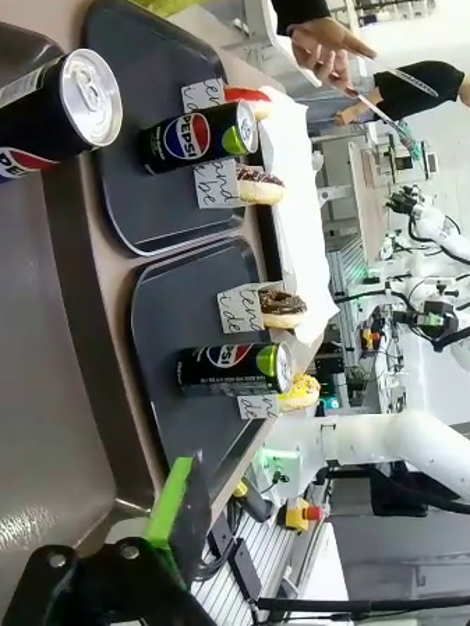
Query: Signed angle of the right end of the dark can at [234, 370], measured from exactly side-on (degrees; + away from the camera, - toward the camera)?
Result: -25
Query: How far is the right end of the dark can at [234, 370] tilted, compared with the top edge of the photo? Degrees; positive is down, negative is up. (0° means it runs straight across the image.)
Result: -4
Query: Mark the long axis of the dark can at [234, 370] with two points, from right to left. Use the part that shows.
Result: [292, 366] and [176, 373]
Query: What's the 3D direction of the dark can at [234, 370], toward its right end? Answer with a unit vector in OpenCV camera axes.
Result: [0.91, -0.10, -0.41]
